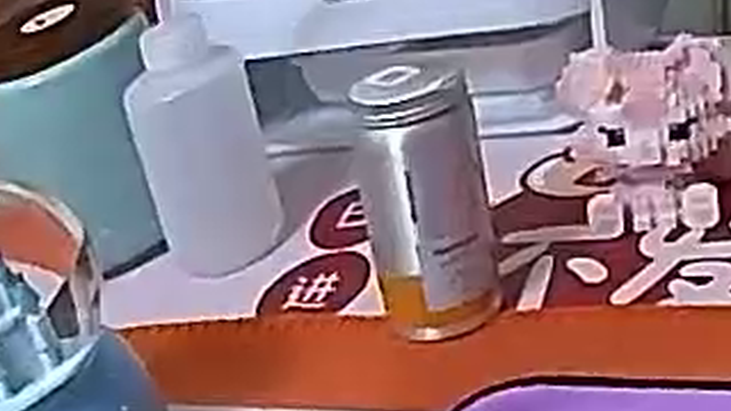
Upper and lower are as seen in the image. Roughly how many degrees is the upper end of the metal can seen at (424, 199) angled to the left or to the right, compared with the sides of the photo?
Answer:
left by 5°
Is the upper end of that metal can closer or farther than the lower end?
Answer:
closer
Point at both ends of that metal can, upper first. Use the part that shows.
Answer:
(414, 60) and (438, 338)
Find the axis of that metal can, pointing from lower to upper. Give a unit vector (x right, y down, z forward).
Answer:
x=-0.14, y=-0.92, z=-0.35
